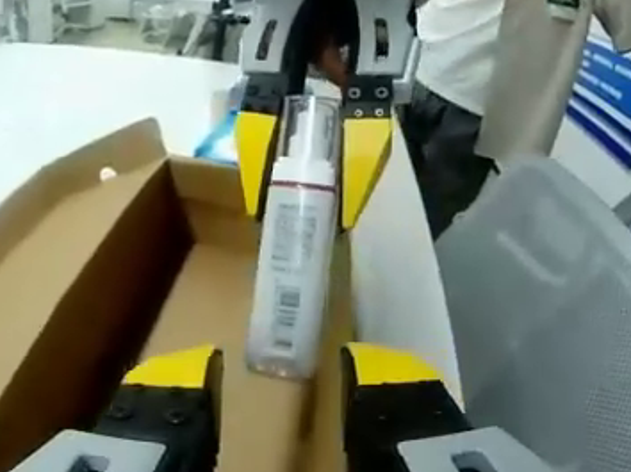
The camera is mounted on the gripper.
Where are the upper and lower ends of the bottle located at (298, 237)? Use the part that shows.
(313, 95) and (282, 377)
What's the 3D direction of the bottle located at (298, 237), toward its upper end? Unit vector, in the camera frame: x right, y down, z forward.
x=0.10, y=-0.99, z=0.08
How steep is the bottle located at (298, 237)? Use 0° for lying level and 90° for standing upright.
46°
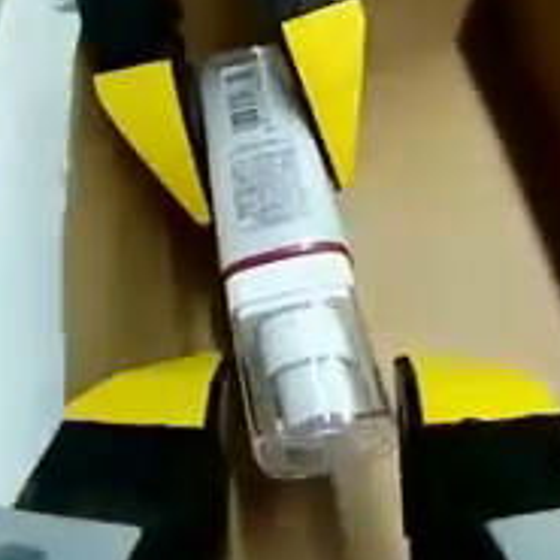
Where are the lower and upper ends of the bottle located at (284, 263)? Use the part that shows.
(331, 472) and (243, 51)
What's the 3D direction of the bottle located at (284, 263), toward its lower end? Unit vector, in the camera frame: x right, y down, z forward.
x=0.17, y=0.87, z=-0.46
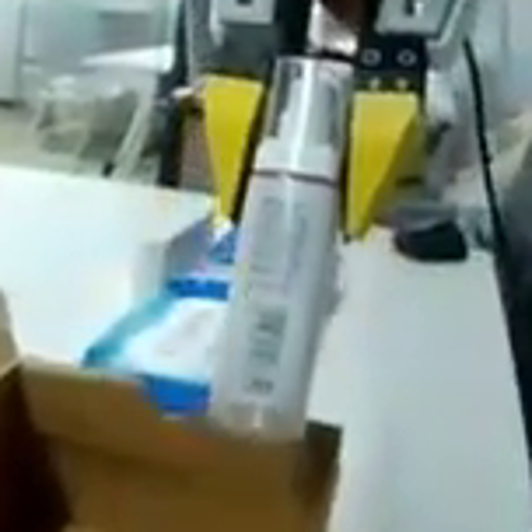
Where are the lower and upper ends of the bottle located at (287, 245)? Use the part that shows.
(251, 434) and (322, 56)
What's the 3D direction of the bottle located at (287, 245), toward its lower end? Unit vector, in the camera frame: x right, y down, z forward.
x=-0.18, y=0.98, z=-0.12
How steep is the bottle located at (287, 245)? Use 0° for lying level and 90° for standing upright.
62°
